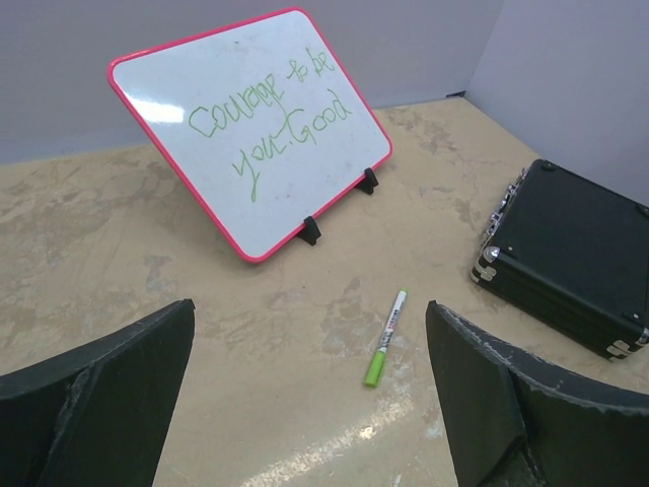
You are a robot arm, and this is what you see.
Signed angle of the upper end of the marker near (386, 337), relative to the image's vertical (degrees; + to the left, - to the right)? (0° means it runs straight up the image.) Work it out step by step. Ends: upper (403, 289); lower (369, 387)
Result: -19
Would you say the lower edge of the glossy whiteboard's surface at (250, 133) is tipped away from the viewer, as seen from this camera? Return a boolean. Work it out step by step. Normal (right, down, forward): x=0.56, y=-0.24, z=-0.79
Result: False
